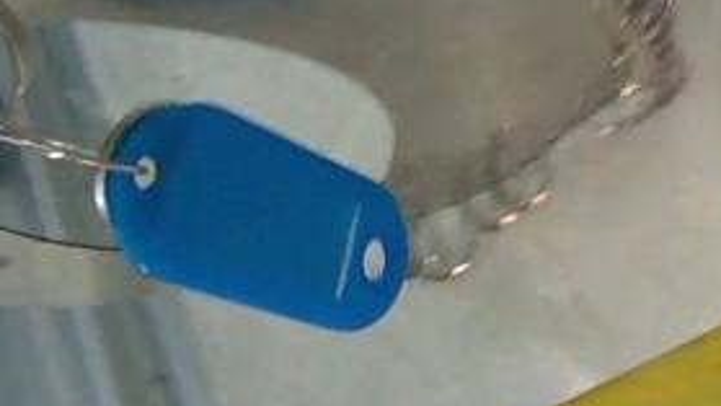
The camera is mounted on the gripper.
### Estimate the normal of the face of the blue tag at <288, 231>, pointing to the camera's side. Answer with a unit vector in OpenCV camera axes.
x=0.64, y=0.06, z=-0.76

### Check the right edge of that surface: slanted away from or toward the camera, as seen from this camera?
Away from the camera

